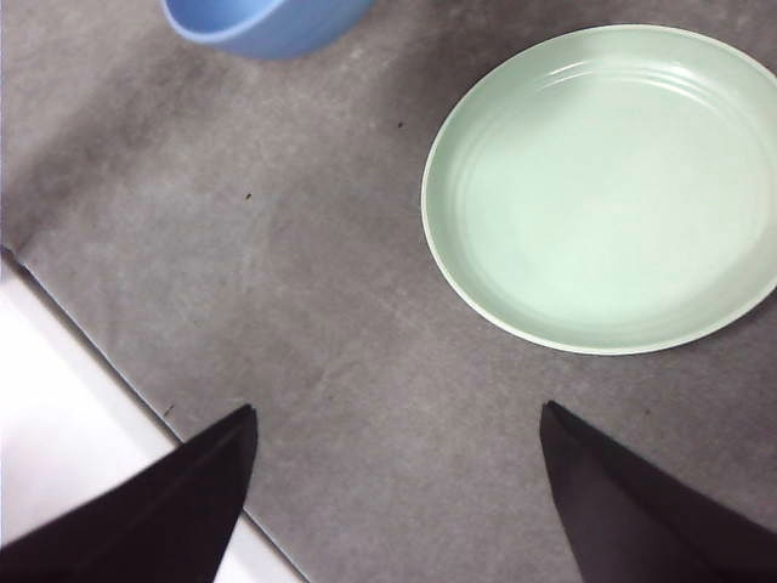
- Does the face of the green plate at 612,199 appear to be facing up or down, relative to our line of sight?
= up
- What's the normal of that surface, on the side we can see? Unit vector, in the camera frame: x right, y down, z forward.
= (-0.31, -0.33, -0.89)
